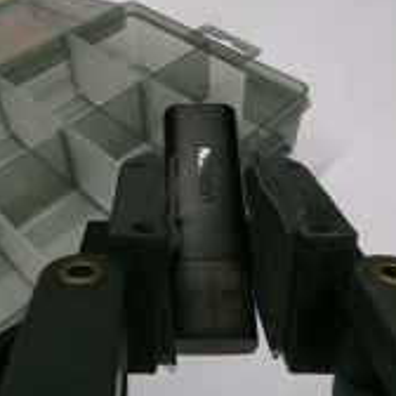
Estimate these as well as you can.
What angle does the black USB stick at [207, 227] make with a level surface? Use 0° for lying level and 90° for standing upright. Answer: 16°
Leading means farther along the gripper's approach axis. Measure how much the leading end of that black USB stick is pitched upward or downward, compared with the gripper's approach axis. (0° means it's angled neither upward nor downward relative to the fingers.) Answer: Up by 47°
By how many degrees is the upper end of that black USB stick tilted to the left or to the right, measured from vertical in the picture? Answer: Left by 4°
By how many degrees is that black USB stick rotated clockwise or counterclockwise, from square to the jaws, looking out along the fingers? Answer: CCW by 3°
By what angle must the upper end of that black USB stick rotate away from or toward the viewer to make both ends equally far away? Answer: Turn it toward the viewer by 23°
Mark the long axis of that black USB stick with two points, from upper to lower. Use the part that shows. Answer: [198, 104] and [217, 354]
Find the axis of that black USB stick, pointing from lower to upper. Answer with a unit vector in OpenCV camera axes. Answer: (-0.06, -0.90, 0.43)
